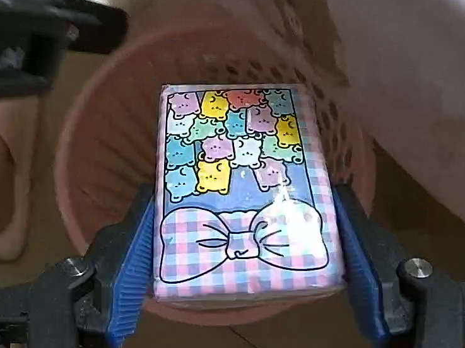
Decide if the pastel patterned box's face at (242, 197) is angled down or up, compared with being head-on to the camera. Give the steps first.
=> Normal (right, down, forward): (-0.01, -0.48, -0.88)
Result: up
